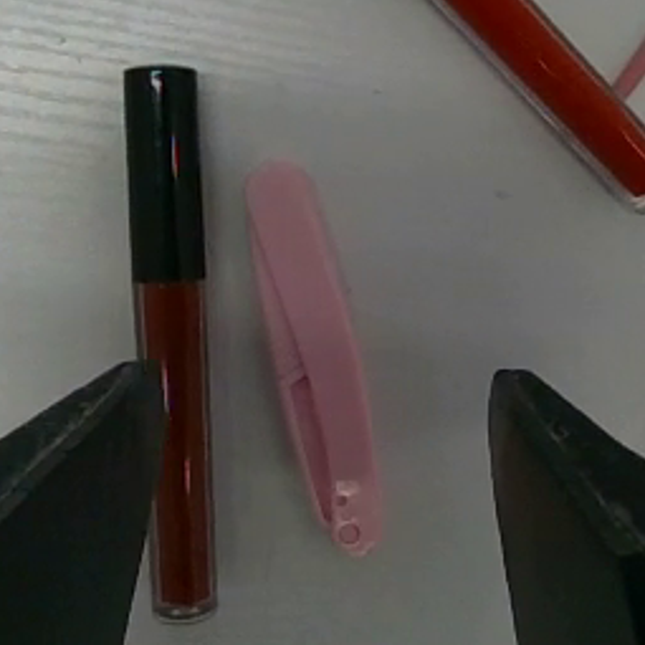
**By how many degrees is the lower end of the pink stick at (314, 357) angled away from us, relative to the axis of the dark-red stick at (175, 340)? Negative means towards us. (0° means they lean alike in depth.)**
-1

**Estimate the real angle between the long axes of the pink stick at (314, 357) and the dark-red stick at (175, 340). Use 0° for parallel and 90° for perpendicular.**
10°

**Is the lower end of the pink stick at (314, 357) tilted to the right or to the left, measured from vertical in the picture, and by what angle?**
13° right

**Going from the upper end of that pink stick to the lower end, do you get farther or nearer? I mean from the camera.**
farther

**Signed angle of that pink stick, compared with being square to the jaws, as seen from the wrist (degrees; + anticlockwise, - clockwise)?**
16

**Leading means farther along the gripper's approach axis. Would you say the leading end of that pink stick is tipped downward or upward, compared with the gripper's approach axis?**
up

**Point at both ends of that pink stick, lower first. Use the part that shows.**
(360, 555) and (270, 162)

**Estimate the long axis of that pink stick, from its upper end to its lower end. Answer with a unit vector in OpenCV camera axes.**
[0.22, 0.96, 0.19]

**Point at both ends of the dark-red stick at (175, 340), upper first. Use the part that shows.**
(156, 66) and (196, 620)

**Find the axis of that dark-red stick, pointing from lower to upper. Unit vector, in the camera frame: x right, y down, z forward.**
[-0.05, -0.98, -0.21]

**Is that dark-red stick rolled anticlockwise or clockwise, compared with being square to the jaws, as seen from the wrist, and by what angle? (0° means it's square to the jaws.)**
3° anticlockwise

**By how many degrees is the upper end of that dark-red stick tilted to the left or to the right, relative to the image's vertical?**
4° left

